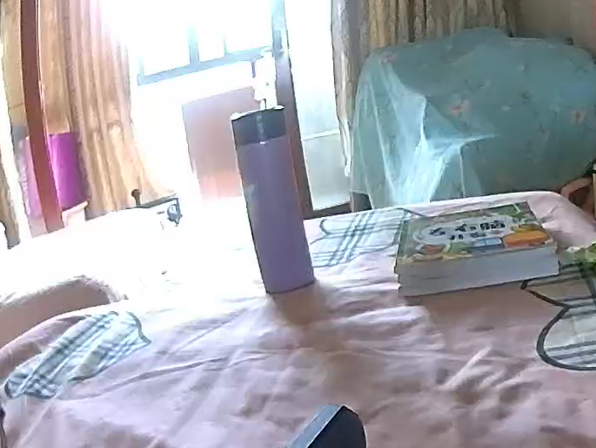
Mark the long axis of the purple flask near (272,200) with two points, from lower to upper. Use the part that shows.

(289,290) and (260,109)

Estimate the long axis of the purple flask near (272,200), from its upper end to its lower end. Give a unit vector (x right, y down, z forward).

x=0.18, y=0.97, z=0.15

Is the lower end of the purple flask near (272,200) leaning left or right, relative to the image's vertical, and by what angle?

right by 9°

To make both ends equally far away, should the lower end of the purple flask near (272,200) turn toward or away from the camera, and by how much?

turn it toward the camera by 6°

